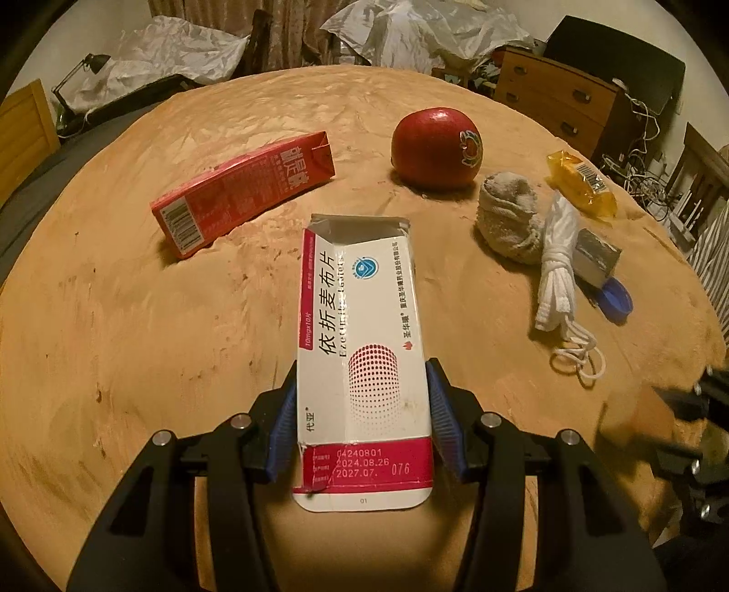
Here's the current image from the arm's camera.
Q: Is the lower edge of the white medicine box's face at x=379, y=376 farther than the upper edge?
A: No
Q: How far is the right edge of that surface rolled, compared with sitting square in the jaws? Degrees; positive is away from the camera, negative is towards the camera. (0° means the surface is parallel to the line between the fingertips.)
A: -3
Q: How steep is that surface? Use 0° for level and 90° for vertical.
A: 10°
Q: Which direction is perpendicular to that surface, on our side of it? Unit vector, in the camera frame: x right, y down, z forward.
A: x=-0.05, y=-0.50, z=-0.86
